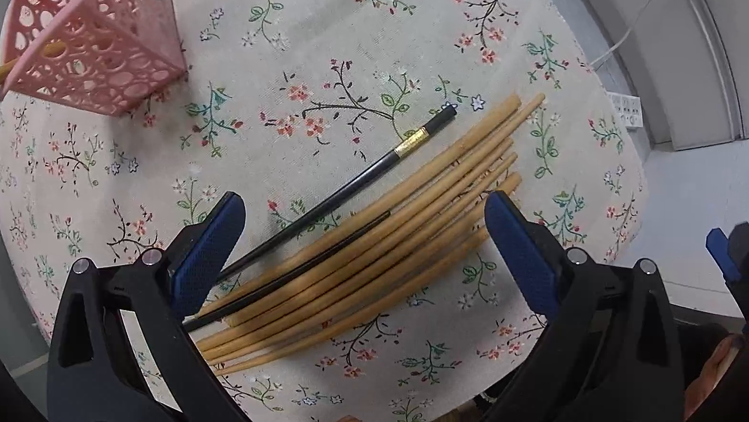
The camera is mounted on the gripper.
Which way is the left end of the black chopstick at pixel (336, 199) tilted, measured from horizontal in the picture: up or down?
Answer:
Down.
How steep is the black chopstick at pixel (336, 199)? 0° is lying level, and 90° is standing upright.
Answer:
0 degrees.
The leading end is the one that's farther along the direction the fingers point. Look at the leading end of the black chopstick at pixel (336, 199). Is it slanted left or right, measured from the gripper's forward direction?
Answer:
Right.
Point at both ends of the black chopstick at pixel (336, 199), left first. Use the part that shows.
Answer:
(214, 280) and (455, 109)
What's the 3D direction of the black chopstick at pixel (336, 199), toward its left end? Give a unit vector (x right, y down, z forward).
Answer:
[-0.80, 0.60, 0.01]
